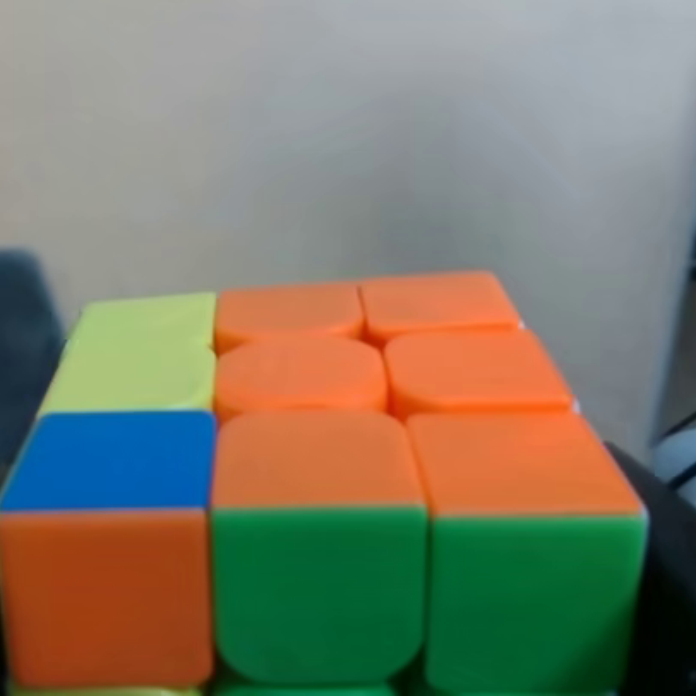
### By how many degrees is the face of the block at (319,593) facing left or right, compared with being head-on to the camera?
Right by 2°

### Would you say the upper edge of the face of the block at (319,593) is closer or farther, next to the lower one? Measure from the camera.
Closer

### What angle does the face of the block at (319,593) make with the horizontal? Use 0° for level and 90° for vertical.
36°

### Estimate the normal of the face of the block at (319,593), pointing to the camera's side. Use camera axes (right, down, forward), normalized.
x=0.05, y=0.39, z=-0.92

